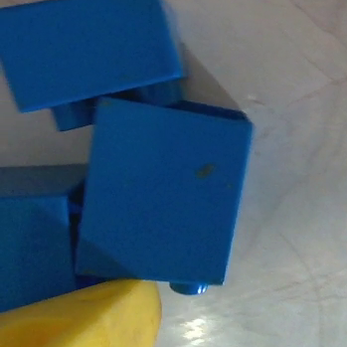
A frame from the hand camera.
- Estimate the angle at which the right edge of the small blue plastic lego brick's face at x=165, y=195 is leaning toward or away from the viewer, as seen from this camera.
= 7° toward the viewer
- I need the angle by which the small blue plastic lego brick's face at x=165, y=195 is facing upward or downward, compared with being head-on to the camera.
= 16° downward
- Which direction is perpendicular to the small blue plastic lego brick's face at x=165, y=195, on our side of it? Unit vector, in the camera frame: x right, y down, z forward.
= [-0.10, 0.22, -0.97]
